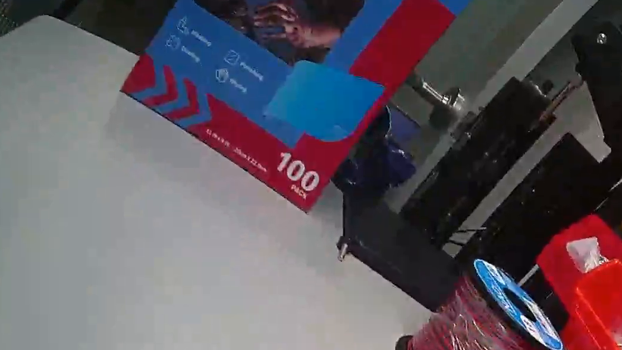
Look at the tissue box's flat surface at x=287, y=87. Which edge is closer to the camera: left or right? the right edge
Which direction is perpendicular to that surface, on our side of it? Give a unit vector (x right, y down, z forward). (-0.15, 0.24, -0.96)
